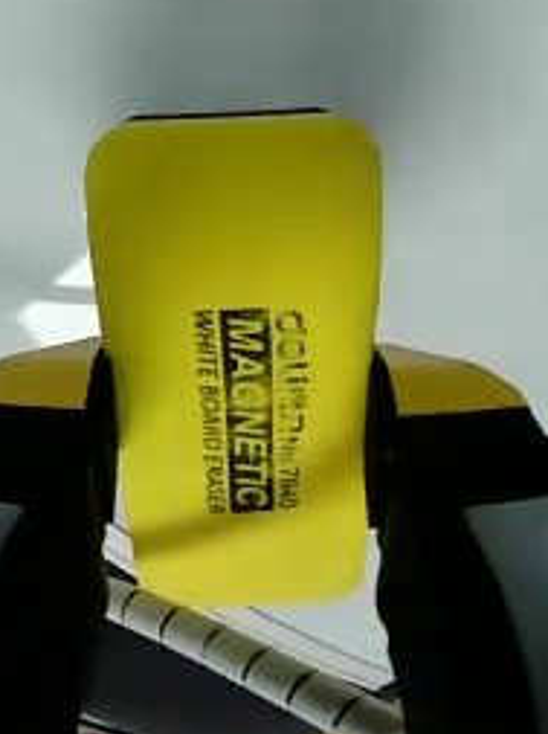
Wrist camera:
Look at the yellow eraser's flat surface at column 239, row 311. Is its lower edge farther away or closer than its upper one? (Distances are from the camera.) farther away
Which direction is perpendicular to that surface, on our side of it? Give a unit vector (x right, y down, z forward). [0.05, 0.38, -0.92]
